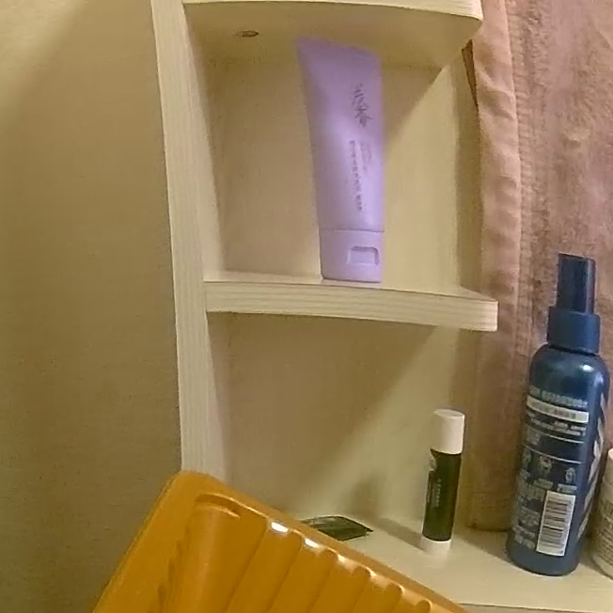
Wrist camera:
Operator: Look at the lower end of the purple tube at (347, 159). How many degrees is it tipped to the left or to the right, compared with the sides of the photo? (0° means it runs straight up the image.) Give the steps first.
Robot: Ends: lower (347, 280); upper (341, 39)
Result: 2 degrees to the right.
